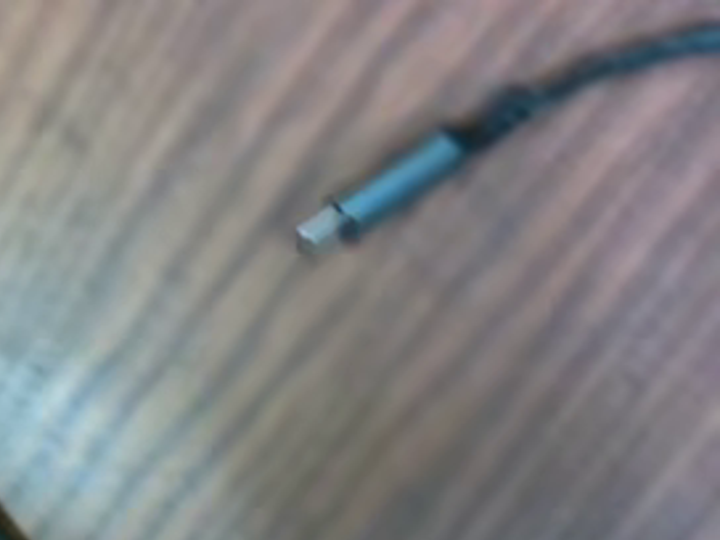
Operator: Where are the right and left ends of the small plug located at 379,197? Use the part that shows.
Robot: 465,143 and 301,246
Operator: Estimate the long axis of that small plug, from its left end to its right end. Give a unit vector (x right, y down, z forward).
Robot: [0.82, -0.52, 0.23]
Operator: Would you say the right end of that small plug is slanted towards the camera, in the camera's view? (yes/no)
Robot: No
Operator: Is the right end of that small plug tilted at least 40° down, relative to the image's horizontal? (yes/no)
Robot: No
